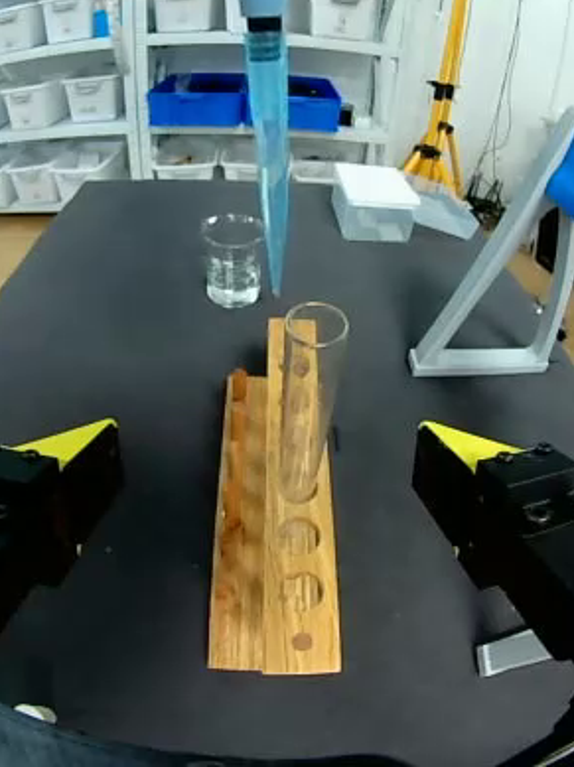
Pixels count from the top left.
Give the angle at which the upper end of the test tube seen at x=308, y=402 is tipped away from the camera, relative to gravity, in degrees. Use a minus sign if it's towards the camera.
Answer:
2
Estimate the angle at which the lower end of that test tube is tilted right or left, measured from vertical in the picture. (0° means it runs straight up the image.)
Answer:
6° left
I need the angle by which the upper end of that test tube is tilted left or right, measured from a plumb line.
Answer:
3° left
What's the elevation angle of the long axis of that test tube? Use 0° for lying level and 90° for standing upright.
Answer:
87°
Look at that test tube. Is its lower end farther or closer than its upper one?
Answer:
farther
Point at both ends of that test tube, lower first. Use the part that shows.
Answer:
x=296, y=502 and x=318, y=302
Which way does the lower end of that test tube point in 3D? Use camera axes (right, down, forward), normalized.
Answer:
[-0.03, 0.65, 0.76]
